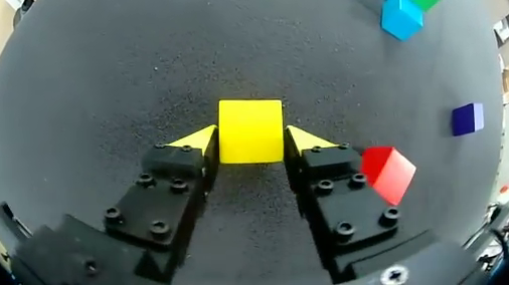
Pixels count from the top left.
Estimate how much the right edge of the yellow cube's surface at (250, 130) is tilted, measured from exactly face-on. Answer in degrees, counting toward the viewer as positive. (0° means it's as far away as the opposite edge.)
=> -5
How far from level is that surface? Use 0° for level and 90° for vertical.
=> 2°
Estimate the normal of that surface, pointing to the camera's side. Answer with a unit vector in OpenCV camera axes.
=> [0.10, 0.03, -0.99]
